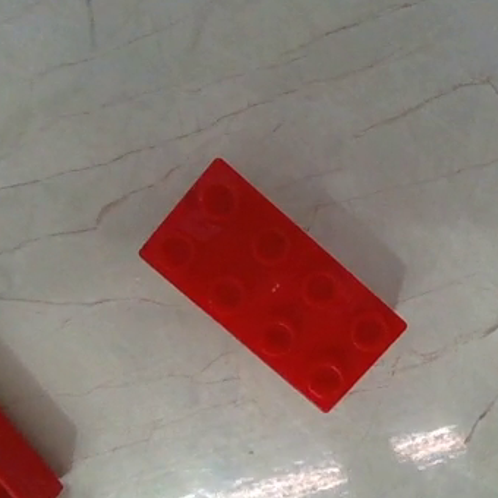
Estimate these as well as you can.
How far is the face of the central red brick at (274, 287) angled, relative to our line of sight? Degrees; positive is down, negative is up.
3
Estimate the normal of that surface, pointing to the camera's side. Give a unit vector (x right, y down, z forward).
x=-0.02, y=-0.01, z=-1.00
